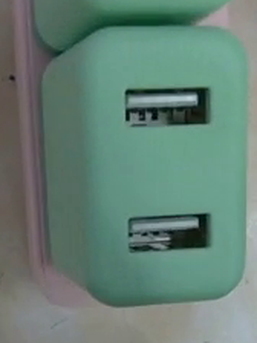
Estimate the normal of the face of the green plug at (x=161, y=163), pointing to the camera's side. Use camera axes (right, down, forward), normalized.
[0.23, 0.02, -0.97]

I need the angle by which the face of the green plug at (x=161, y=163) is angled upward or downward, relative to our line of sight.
0°

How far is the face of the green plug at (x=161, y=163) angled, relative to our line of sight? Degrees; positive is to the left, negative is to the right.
-16

